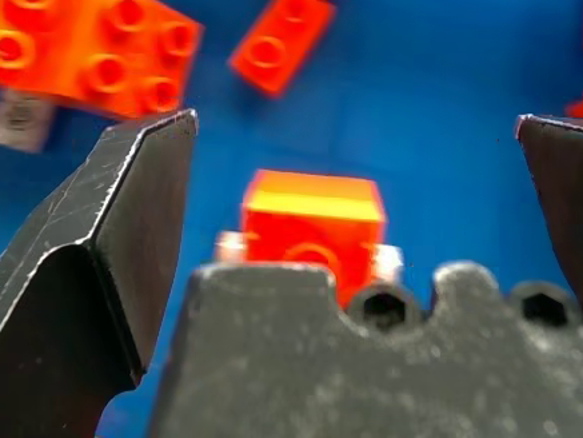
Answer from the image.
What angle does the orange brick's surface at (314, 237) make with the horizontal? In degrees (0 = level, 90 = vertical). 16°.
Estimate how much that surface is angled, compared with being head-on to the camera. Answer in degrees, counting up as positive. -18
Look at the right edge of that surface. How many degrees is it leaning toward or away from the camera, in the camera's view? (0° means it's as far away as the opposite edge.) Toward by 1°.
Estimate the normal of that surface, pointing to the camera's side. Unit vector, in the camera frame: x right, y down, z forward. x=-0.06, y=0.28, z=-0.96
